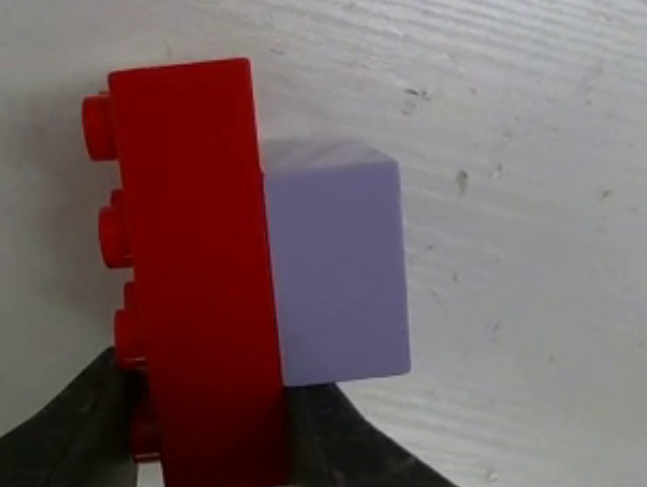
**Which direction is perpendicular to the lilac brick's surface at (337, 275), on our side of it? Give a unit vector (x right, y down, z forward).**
x=0.15, y=0.20, z=-0.97

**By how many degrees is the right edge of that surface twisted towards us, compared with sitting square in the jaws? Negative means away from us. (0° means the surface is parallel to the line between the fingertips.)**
-3

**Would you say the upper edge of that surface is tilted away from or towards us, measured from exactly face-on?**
towards us

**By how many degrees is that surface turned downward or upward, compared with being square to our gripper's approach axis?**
upward by 37 deg

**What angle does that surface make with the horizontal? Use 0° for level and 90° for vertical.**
4 deg

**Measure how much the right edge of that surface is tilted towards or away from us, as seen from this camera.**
away from us by 10 deg

